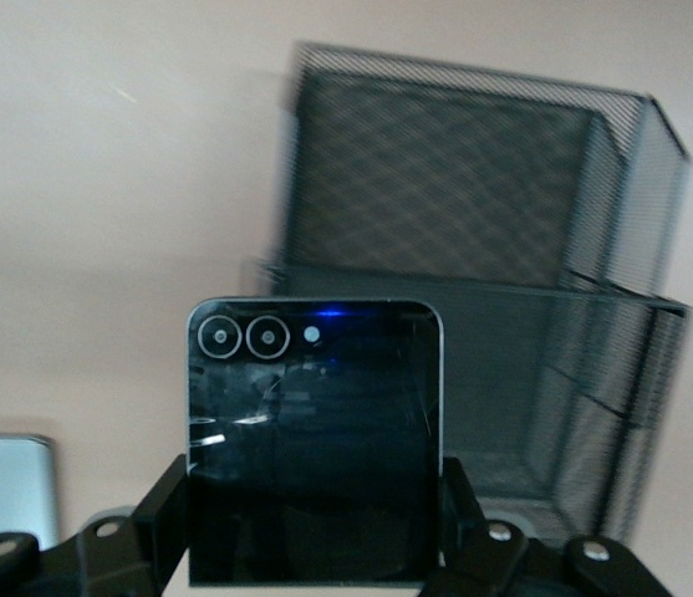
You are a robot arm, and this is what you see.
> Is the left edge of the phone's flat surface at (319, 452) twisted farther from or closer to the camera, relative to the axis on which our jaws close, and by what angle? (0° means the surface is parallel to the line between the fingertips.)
Farther from the camera by 2°.
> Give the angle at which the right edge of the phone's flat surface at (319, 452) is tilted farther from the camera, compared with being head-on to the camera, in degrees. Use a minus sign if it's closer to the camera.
-5
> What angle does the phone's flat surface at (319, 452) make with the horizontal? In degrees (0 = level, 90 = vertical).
14°.
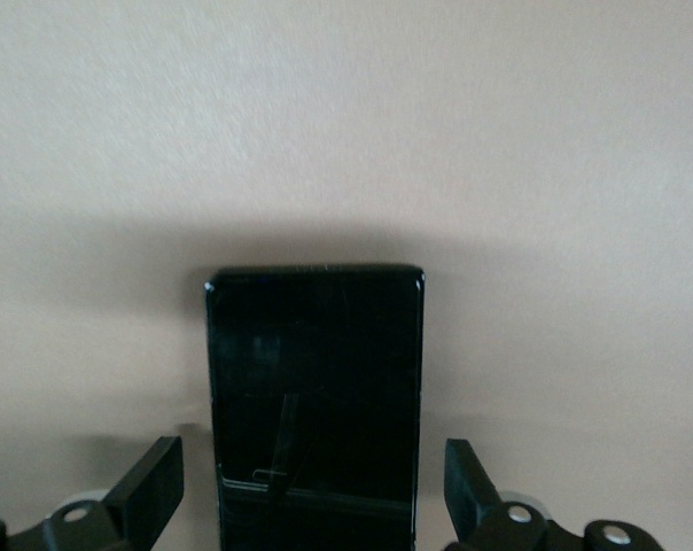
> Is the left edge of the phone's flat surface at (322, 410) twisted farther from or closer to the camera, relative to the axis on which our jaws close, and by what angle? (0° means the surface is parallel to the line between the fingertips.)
Closer to the camera by 4°.
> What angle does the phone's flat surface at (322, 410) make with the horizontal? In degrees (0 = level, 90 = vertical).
5°.
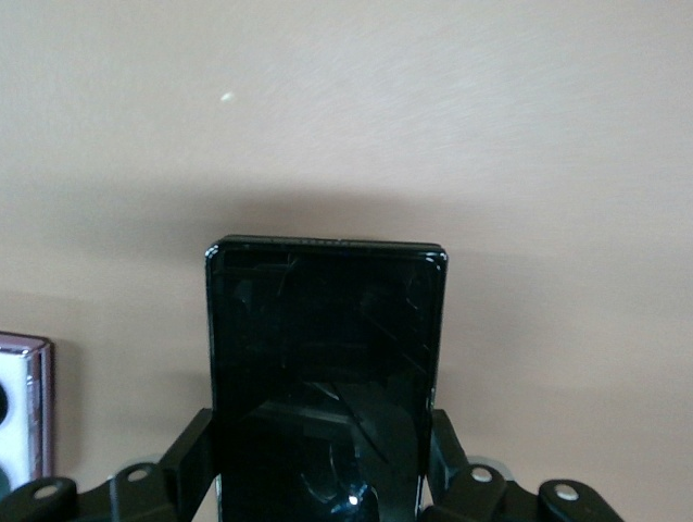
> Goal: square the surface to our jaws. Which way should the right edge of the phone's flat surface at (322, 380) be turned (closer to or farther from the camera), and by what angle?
Turn it farther from the camera by 3°.
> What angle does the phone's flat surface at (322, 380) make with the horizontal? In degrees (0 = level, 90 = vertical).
4°.
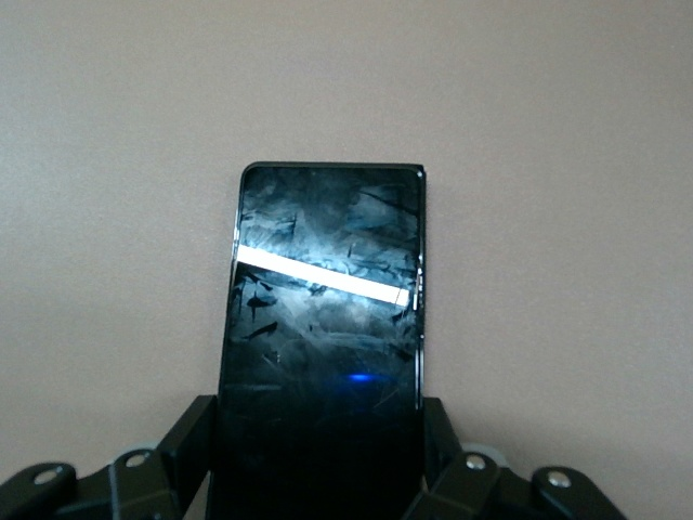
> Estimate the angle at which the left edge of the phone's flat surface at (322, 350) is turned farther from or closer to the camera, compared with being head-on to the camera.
Farther from the camera by 7°.
